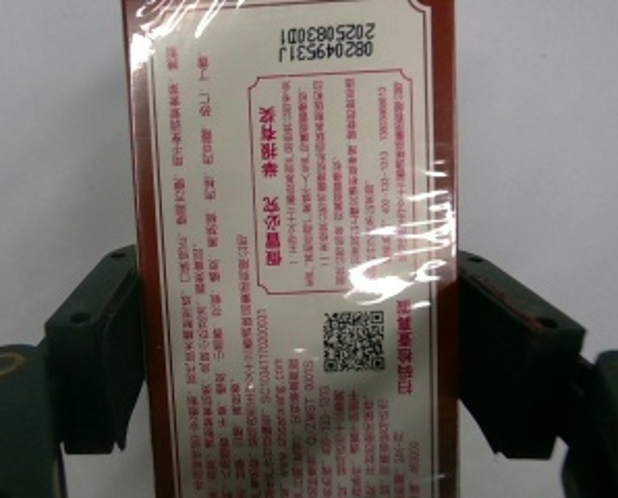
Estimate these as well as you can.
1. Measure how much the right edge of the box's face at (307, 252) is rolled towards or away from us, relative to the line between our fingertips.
Towards by 1°.
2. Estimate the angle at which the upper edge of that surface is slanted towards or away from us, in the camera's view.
Towards by 4°.
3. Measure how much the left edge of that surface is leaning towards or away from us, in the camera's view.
Towards by 6°.
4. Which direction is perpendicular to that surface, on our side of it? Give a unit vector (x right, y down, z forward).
x=0.11, y=0.07, z=-0.99
